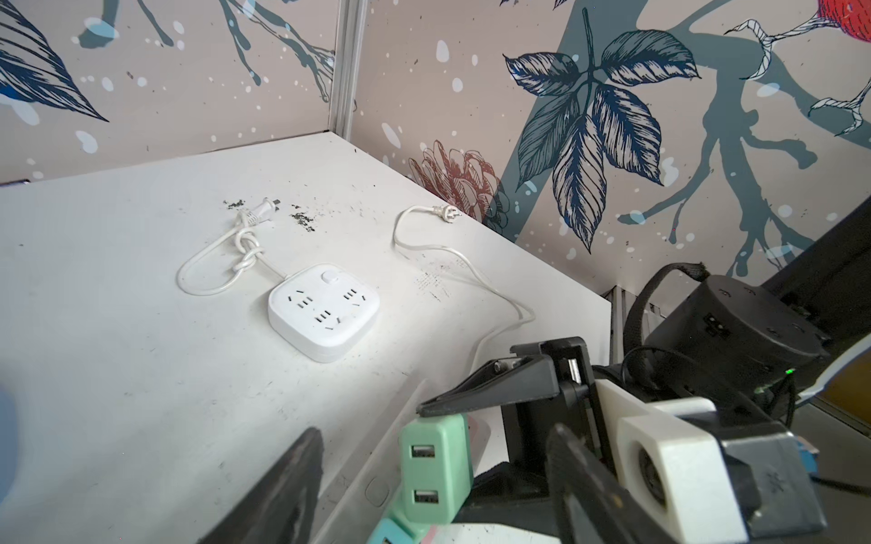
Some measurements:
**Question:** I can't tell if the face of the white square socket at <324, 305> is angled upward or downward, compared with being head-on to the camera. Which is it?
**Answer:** Up.

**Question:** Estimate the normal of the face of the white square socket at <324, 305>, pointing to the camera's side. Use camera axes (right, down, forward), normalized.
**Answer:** x=0.30, y=-0.72, z=-0.62

